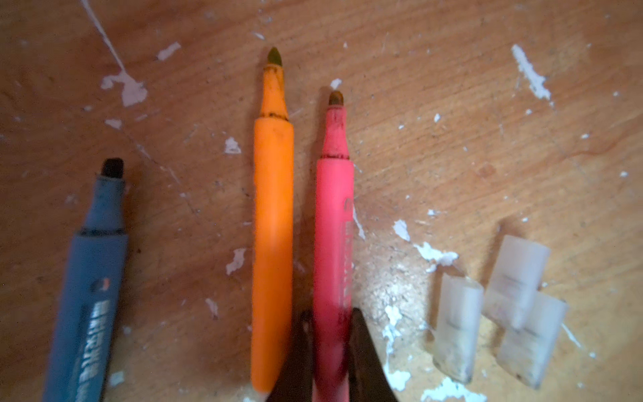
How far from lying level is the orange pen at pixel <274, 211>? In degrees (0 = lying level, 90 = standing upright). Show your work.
Ends: lower <274, 393>; upper <274, 47>
Axis, upper to lower (right, down, forward): (0.00, 1.00, 0.04)
Up: (0.06, 0.05, -1.00)
Result: 1 degree.
